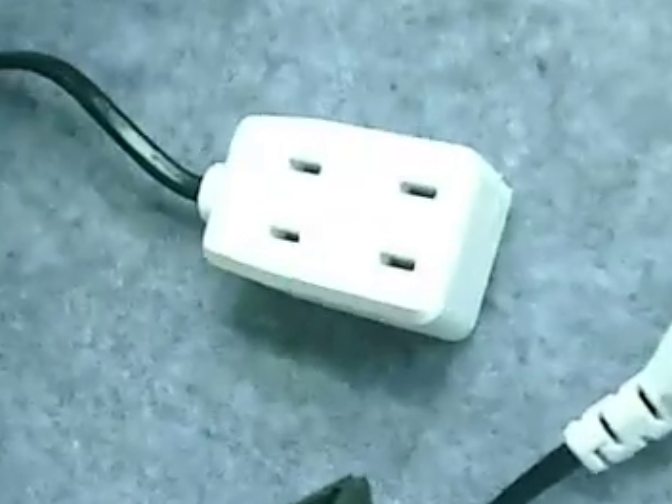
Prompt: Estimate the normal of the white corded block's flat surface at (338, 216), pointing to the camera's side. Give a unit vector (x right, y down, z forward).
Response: (-0.45, -0.24, -0.86)

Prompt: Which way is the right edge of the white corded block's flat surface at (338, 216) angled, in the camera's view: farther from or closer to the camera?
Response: Closer to the camera

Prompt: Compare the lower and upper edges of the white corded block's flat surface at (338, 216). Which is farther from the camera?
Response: The upper edge

